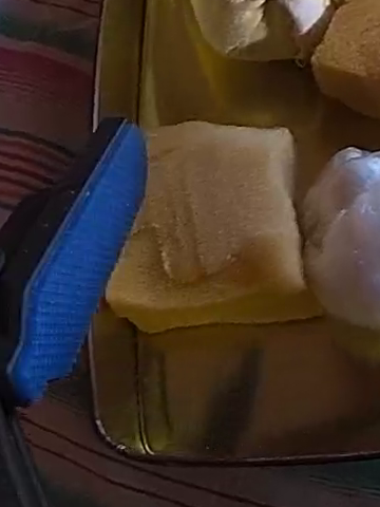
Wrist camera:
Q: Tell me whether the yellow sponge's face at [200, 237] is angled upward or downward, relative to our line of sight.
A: Up.
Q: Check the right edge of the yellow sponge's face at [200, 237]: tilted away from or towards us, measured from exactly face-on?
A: Towards.
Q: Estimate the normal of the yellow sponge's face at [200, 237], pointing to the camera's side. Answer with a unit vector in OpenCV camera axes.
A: (-0.28, -0.40, -0.87)
